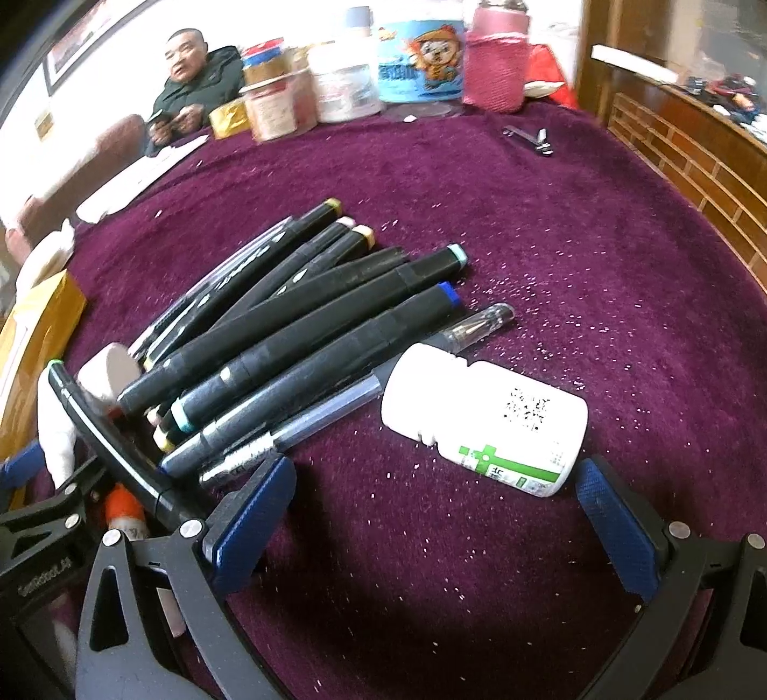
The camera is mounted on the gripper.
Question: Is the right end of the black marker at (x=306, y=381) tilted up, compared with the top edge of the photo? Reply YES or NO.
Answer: YES

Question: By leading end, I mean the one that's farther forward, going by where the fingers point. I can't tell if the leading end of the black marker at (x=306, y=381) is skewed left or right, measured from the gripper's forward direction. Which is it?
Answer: right

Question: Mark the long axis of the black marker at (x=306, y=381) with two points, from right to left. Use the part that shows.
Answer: (x=457, y=294) and (x=165, y=475)

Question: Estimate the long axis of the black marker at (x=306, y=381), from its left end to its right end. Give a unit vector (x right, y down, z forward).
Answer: (0.84, -0.50, 0.21)

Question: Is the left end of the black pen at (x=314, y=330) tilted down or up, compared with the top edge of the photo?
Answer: down

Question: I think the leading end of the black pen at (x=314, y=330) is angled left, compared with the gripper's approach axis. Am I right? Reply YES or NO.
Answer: NO

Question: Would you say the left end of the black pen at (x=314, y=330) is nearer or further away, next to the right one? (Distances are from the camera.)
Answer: nearer

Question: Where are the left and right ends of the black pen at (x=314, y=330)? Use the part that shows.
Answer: (x=174, y=422) and (x=464, y=251)

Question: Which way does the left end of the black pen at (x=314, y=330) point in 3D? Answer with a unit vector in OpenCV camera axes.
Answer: (-0.82, 0.50, -0.28)

